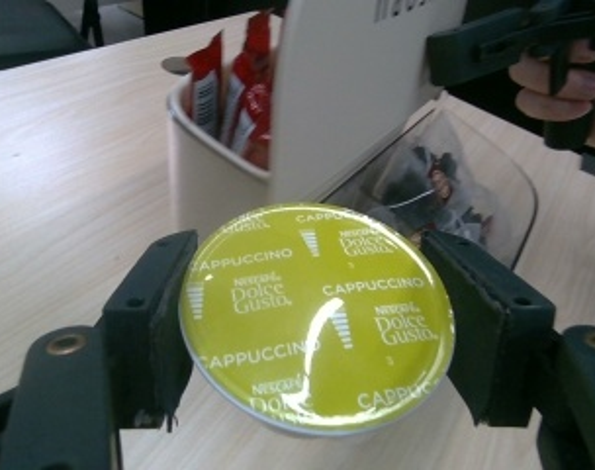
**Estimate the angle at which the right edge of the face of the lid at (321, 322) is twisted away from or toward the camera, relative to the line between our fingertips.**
2° away.

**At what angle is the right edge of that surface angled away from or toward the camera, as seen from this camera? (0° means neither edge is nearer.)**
9° away.

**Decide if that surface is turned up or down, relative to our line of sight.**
Up.

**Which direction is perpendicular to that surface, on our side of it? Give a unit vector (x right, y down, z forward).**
[0.08, -0.60, -0.79]

